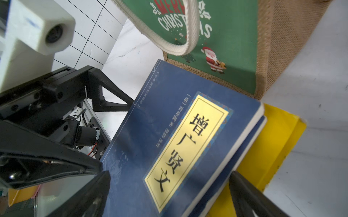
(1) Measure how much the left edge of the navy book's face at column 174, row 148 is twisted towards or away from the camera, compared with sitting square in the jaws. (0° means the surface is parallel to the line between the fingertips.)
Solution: Away from the camera by 37°
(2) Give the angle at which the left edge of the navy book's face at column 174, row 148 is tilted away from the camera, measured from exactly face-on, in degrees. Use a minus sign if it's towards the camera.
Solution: 35
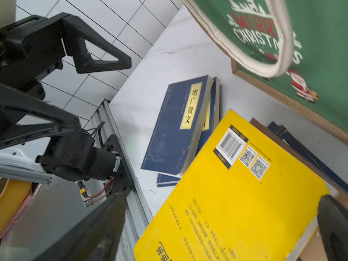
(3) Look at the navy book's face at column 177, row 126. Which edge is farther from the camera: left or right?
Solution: The left edge
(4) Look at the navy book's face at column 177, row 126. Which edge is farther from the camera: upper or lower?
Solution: The upper edge
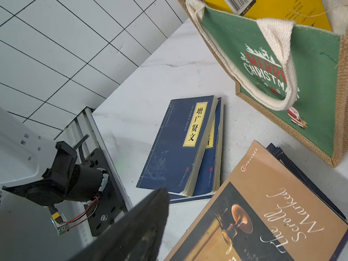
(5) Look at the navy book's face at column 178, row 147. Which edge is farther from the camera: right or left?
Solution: The left edge
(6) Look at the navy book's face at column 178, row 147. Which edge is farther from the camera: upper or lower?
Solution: The upper edge
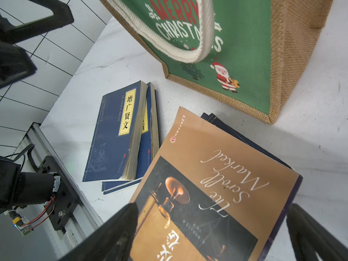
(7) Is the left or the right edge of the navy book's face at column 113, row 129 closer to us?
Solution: The right edge
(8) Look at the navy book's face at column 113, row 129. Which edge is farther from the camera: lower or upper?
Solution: The upper edge
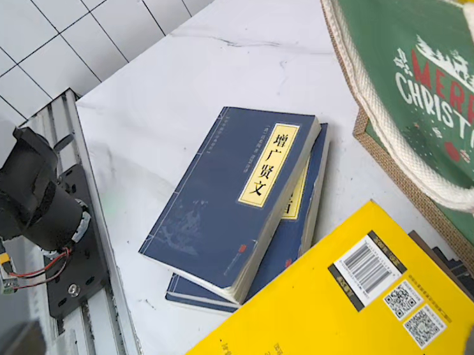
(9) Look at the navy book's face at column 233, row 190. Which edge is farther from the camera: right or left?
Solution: The left edge
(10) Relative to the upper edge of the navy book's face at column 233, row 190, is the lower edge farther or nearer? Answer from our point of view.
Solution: Nearer
